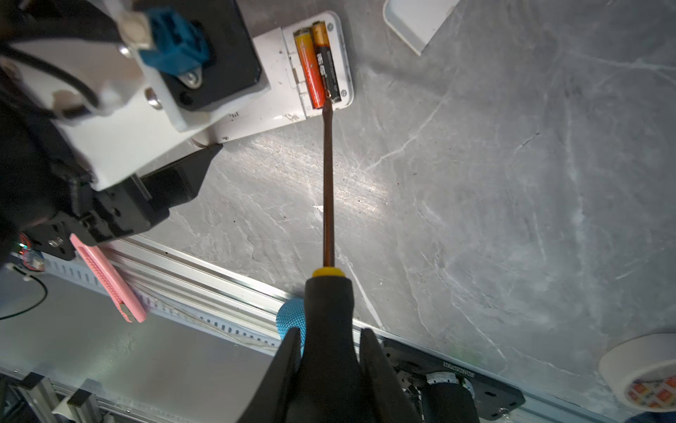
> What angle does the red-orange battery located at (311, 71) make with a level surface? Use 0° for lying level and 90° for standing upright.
2°
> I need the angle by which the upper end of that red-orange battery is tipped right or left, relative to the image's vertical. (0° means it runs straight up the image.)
14° left
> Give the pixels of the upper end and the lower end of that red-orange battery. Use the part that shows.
(300, 29) and (321, 108)
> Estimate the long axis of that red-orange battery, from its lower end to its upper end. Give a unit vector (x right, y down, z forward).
x=-0.25, y=-0.87, z=-0.43
